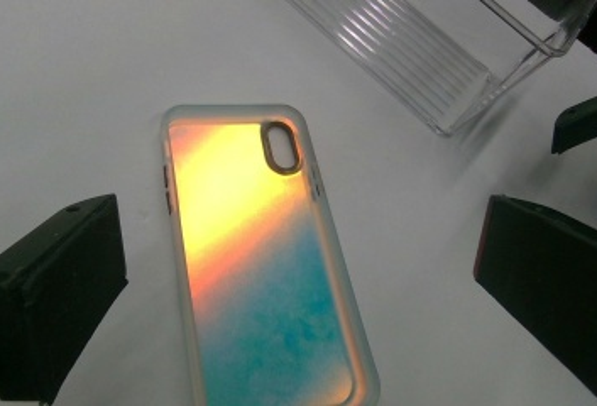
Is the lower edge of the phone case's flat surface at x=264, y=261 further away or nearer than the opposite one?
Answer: Nearer.
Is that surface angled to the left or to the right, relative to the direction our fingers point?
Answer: Right.
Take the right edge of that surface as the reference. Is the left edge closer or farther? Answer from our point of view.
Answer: Closer.
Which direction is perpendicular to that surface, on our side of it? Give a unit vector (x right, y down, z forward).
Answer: [0.35, -0.40, -0.84]
